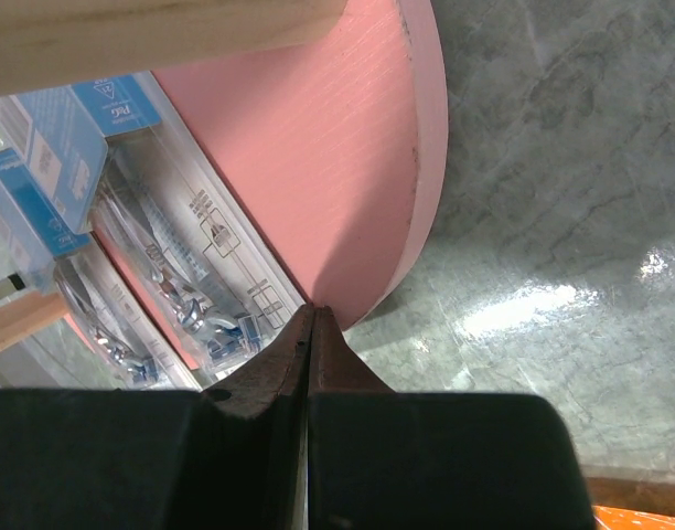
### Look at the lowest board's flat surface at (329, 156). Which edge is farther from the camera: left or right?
Left

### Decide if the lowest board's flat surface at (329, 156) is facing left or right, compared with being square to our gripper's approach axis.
Left

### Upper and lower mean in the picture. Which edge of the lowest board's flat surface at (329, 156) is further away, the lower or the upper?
Lower

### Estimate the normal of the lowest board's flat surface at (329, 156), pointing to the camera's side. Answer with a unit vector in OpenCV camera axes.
(-0.59, 0.45, -0.67)

